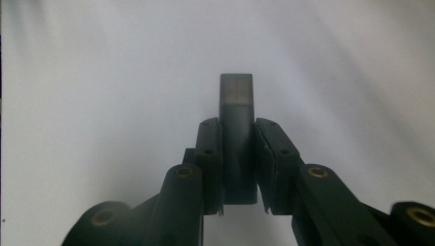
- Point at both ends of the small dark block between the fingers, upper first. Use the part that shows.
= (236, 73) and (240, 204)
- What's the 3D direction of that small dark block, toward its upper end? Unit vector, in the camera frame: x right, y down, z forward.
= (-0.02, -1.00, 0.08)
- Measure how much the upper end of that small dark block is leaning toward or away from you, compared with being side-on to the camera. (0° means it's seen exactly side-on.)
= away by 1°
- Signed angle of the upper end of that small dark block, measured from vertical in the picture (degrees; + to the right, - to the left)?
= -2
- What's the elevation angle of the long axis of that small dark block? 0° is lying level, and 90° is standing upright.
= 15°
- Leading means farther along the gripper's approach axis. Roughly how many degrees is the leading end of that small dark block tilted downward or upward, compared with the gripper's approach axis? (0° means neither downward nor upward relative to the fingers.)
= up by 67°
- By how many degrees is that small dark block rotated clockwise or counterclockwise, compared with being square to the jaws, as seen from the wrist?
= CCW by 2°
